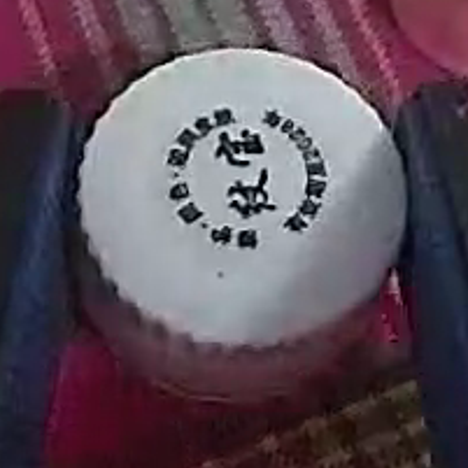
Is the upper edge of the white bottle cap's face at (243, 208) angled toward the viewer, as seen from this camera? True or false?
False
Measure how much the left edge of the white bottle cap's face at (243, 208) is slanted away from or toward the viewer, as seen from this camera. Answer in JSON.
{"direction": "toward", "degrees": 5}
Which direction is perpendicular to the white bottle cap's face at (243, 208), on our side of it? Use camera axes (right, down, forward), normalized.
x=0.08, y=-0.31, z=-0.95
